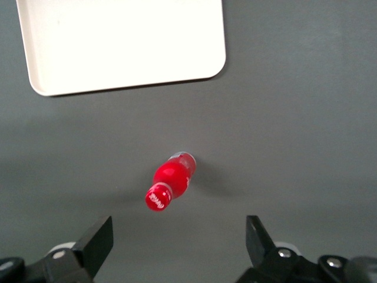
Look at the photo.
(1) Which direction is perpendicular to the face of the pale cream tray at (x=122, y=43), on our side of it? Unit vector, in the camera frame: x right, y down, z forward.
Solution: (-0.12, 0.09, -0.99)
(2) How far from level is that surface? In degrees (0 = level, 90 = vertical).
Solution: 1 degree.
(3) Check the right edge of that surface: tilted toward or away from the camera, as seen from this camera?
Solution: Toward the camera.
